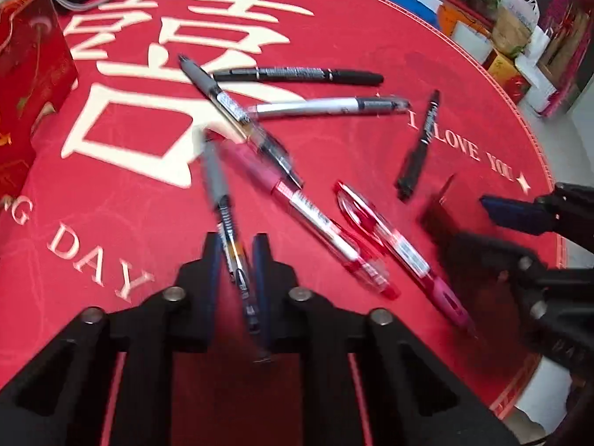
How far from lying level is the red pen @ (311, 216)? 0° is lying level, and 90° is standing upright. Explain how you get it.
Ends: right (396, 297); left (222, 137)
Axis, left to right (right, down, forward): (0.73, 0.68, -0.07)
Up: (0.22, -0.35, -0.91)
Result: 1 deg
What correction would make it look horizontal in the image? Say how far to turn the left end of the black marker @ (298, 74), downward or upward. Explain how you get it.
Ends: left (212, 75); right (383, 81)
Result: Turn it down by 2 deg
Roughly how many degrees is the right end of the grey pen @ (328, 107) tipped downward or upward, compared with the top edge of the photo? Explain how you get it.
Ends: right (410, 105); left (246, 112)
Result: Up by 3 deg
